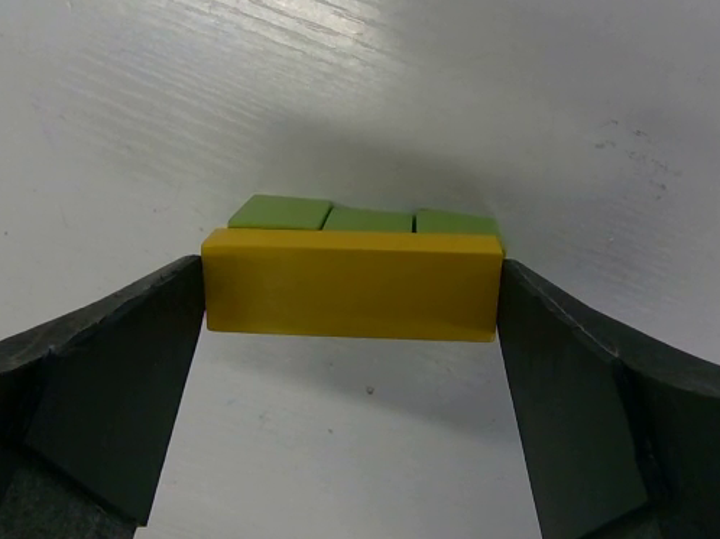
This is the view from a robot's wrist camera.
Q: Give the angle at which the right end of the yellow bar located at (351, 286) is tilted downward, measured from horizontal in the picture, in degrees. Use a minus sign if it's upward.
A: 5
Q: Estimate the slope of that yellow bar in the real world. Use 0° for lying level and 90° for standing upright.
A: 2°.
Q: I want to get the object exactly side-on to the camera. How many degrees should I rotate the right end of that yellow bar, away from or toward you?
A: Turn it 3° away from me.
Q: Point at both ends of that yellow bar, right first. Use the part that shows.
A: (501, 298) and (200, 273)
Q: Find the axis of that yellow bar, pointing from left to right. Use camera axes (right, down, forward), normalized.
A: (1.00, 0.08, -0.04)
